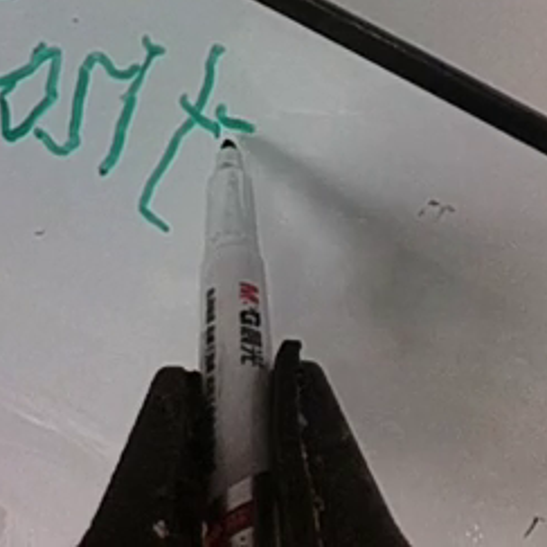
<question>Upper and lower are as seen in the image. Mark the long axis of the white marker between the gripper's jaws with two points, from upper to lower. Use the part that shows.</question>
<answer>[227, 140] and [243, 546]</answer>
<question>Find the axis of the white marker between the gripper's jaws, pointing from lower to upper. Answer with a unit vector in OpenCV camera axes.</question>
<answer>(-0.07, -0.61, 0.79)</answer>
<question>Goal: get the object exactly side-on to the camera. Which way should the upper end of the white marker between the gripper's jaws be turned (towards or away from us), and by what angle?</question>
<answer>turn it towards us by 52°</answer>
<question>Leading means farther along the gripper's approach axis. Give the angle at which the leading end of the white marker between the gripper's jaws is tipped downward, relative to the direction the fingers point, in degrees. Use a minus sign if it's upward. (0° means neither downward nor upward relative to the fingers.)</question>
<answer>8</answer>
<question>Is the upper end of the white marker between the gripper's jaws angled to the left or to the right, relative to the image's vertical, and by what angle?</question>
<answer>left by 2°</answer>
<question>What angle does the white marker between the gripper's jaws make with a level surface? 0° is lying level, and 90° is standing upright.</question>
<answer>27°</answer>
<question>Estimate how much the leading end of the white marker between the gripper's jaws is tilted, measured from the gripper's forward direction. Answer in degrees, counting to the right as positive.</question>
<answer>-1</answer>
